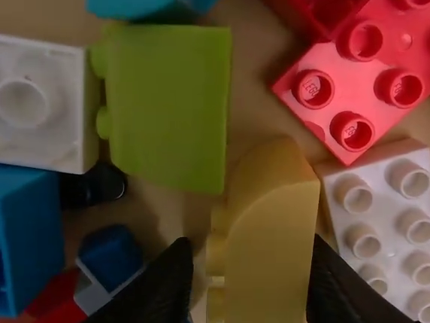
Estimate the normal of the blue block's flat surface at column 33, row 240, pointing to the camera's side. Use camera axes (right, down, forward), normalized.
x=0.99, y=0.10, z=-0.11
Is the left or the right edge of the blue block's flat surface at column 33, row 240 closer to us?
Left
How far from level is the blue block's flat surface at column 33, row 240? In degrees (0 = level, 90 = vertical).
84°
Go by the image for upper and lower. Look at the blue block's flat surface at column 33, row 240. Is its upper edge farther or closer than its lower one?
Closer
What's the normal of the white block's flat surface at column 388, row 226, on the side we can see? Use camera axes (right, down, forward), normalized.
x=-0.08, y=0.34, z=-0.94
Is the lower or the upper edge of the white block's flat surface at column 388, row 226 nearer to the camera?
Upper
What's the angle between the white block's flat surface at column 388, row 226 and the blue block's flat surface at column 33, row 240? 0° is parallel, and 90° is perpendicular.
86°
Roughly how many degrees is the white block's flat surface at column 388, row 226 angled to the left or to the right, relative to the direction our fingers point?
Right by 2°
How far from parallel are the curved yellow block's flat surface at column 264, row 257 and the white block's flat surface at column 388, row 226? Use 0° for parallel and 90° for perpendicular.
3°
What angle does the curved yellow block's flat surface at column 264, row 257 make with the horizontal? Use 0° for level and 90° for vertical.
4°
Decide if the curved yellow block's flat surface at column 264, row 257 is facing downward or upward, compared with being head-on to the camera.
Down
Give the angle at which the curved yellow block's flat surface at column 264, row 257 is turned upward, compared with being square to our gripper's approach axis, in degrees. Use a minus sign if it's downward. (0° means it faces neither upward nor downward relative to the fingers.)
8
